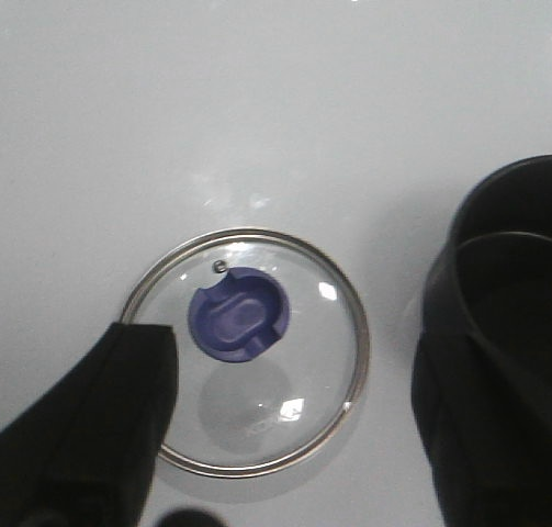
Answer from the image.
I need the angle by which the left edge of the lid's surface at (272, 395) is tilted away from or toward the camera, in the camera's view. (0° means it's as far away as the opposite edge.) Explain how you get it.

Normal (right, down, forward): (0.01, -0.45, -0.89)
Result: 0°

